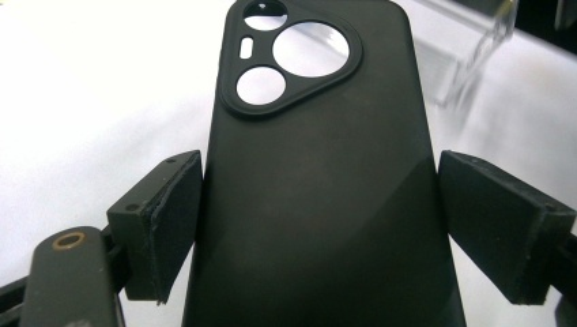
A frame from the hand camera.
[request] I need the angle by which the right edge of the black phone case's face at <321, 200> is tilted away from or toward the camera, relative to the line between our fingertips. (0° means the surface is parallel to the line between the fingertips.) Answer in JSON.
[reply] {"direction": "toward", "degrees": 1}
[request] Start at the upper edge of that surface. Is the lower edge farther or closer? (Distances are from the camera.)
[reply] Closer.
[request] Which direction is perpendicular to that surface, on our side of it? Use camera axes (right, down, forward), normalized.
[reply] [-0.02, -0.39, -0.92]
